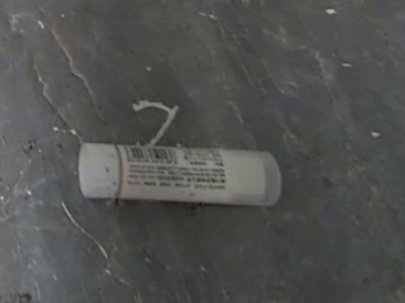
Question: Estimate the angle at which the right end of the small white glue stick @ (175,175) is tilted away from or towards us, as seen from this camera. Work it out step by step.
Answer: Ends: right (280,182); left (77,169)
Axis, left to right (right, down, forward): x=0.93, y=0.02, z=0.37
Result: 20 deg away from us.

